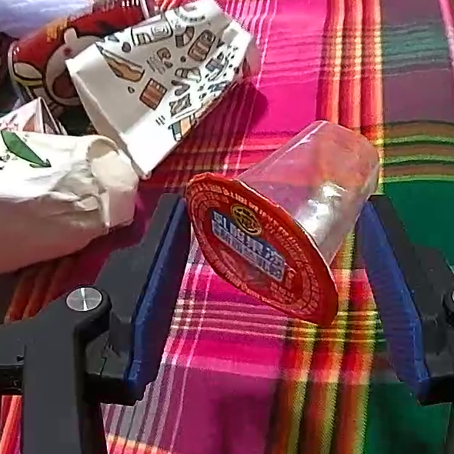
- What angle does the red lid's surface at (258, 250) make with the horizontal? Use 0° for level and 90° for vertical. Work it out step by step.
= Normal (right, down, forward): (-0.64, 0.56, -0.53)
Up: (-0.31, -0.47, -0.83)
Result: 68 degrees
